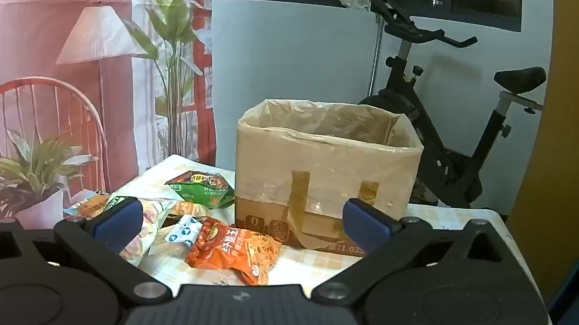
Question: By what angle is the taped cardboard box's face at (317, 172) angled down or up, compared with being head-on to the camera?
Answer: 25 degrees down

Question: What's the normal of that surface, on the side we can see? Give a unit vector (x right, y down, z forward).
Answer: x=-0.20, y=0.39, z=-0.90

